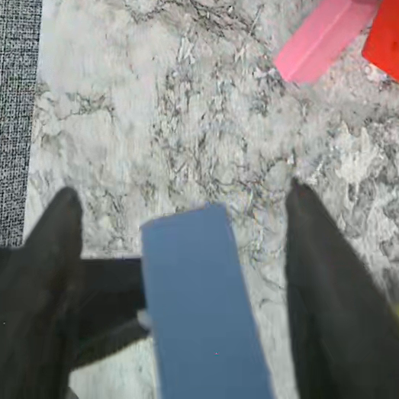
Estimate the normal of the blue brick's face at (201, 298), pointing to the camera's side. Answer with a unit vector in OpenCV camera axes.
x=-0.11, y=-0.06, z=-0.99
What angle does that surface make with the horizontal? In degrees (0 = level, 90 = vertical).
46 degrees
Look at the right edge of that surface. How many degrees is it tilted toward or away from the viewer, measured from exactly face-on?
toward the viewer by 6 degrees
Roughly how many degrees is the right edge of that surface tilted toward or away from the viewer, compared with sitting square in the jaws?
toward the viewer by 8 degrees
